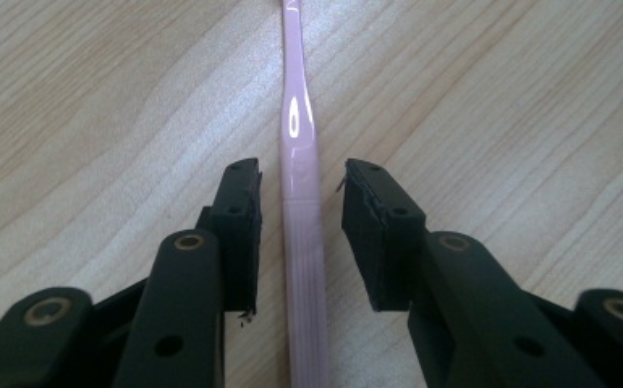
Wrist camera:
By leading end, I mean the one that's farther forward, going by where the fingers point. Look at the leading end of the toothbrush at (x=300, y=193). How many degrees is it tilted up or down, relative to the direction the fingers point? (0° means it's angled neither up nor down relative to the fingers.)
70 degrees up.
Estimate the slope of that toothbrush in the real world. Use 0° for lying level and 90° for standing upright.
1 degree.
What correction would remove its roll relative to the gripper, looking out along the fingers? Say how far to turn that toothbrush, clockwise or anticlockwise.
Turn it 3 degrees clockwise.
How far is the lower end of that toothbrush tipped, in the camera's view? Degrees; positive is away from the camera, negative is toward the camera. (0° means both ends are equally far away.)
-3
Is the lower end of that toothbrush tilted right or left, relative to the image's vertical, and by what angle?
3 degrees right.
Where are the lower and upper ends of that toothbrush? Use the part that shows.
(x=309, y=387) and (x=291, y=0)
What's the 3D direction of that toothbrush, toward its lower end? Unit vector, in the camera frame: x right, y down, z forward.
(0.05, 1.00, -0.04)
